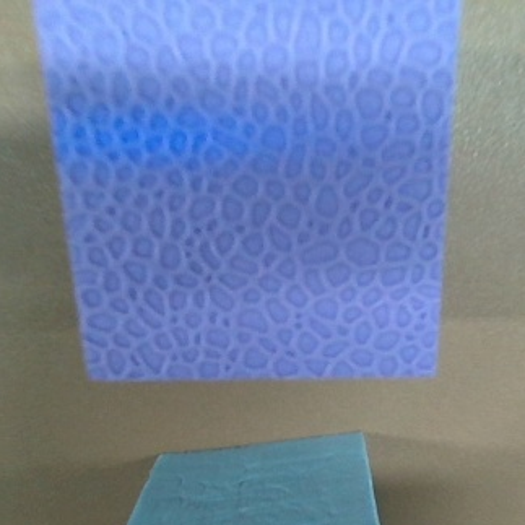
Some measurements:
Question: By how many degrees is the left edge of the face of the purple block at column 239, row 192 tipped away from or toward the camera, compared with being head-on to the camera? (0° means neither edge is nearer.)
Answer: 7° away

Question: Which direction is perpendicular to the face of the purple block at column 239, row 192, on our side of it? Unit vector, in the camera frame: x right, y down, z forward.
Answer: x=-0.09, y=0.17, z=-0.98

